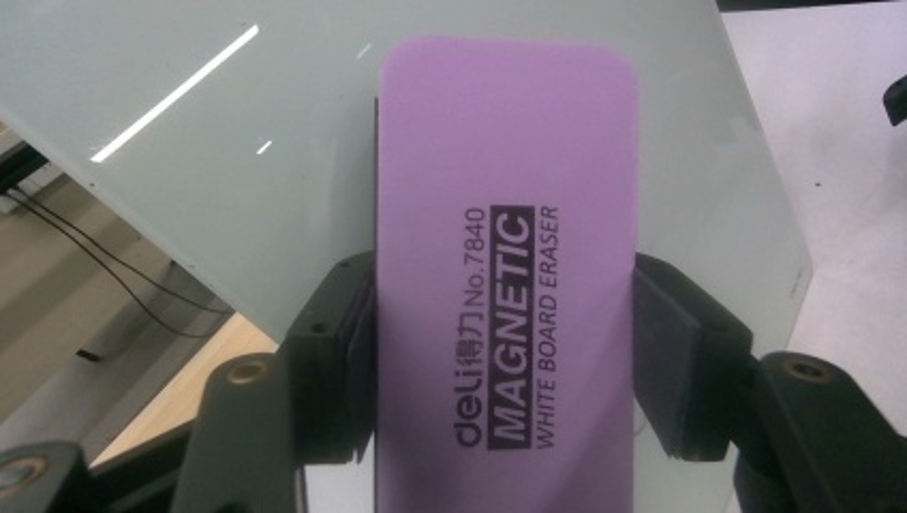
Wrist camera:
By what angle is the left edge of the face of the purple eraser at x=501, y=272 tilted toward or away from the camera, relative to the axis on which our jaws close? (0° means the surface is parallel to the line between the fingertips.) toward by 6°
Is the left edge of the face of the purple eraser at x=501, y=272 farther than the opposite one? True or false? false
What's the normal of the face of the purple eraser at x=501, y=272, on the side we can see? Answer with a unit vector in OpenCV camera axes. (0.10, -0.03, -0.99)
